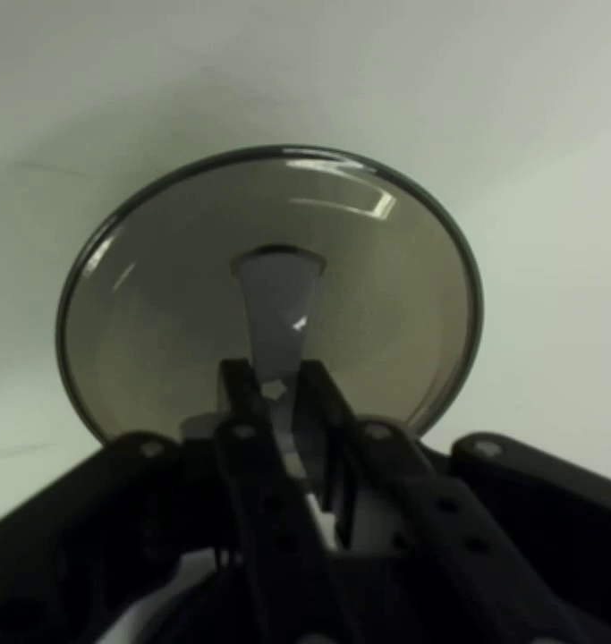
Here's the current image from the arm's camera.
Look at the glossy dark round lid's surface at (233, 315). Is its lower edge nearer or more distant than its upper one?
More distant.
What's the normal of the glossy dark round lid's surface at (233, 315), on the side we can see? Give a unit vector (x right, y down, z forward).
[0.19, 0.39, -0.90]
